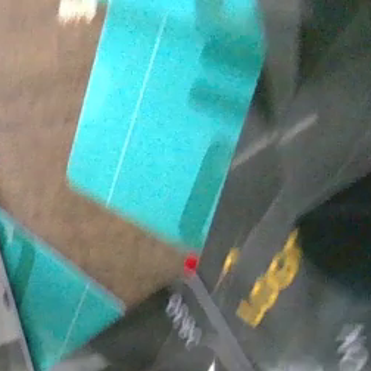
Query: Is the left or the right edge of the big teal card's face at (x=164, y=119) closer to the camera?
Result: The right edge
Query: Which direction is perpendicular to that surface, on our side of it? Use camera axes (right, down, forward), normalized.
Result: x=-0.58, y=0.08, z=-0.81
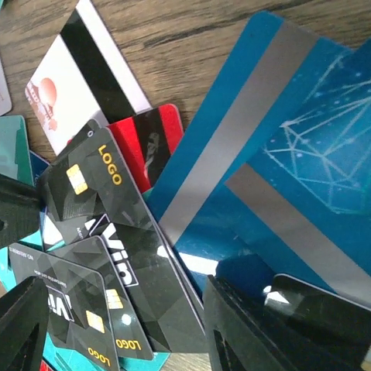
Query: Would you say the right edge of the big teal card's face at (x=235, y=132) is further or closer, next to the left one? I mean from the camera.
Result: Closer
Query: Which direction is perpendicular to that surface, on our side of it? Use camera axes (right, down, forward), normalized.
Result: x=-0.47, y=0.21, z=-0.85
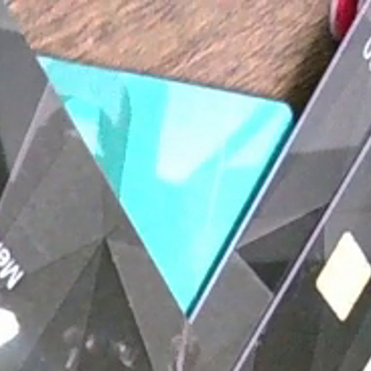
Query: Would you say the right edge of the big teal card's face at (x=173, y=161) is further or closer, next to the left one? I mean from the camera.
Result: Further
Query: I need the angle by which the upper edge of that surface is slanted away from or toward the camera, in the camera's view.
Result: Toward the camera by 8 degrees
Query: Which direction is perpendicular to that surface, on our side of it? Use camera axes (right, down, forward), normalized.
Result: x=0.74, y=0.12, z=-0.66
